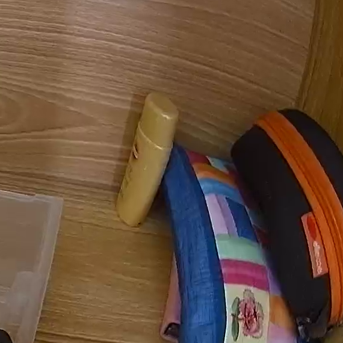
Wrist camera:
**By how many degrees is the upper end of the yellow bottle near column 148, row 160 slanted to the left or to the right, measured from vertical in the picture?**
right by 16°

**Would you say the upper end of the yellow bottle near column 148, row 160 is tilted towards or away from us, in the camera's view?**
towards

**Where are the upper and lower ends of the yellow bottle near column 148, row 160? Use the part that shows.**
column 164, row 94 and column 127, row 225

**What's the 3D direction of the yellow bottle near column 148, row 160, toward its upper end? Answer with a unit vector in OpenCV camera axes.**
[0.31, -0.82, -0.47]

